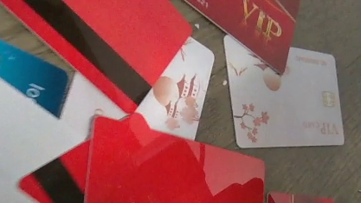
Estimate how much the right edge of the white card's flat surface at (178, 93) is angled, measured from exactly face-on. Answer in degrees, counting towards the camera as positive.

-34

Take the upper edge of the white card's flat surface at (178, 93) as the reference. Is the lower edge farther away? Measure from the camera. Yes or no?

No

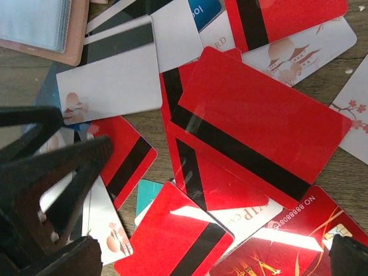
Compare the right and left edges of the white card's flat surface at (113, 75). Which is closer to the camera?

The right edge

